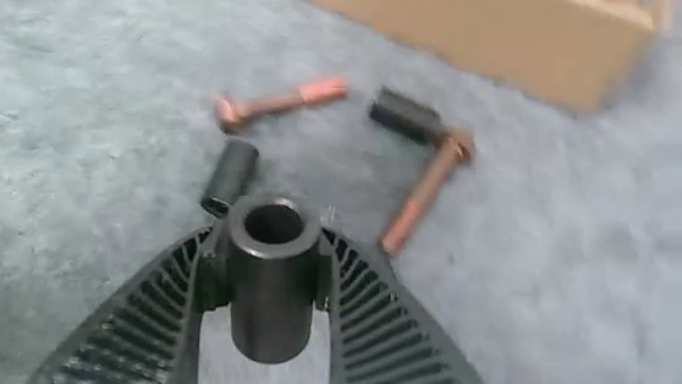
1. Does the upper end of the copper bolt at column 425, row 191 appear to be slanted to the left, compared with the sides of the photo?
No.
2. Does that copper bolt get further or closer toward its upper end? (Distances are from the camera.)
Further.
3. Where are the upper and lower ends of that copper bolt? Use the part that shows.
column 466, row 131 and column 385, row 251
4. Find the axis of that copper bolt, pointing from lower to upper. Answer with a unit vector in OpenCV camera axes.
x=0.56, y=-0.74, z=0.39
